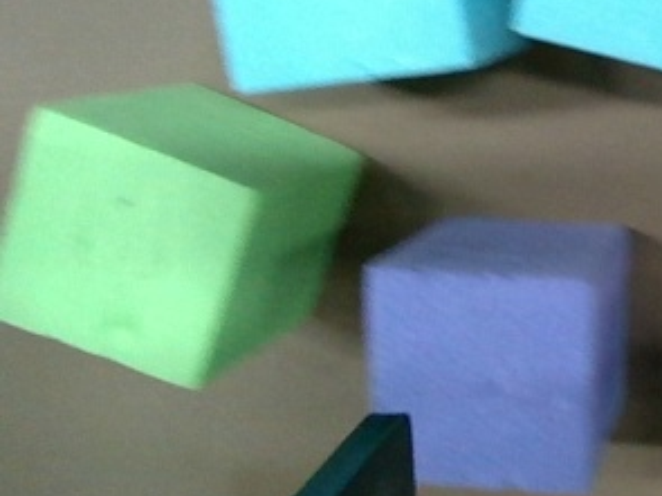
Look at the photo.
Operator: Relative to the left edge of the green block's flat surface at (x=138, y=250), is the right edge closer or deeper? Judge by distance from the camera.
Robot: Closer.
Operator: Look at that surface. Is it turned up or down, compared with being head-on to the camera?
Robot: Down.
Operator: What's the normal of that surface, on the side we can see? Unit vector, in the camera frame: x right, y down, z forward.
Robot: [-0.42, 0.30, -0.86]
